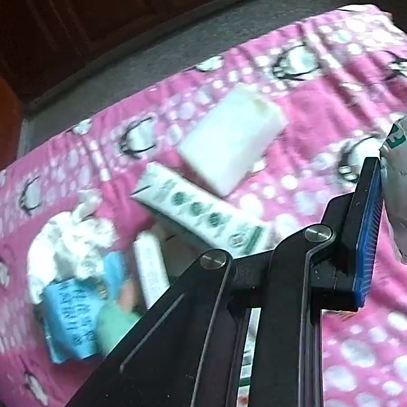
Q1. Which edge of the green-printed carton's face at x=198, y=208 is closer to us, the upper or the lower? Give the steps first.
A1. Normal (right, down, forward): [-0.35, -0.48, -0.81]
Result: lower

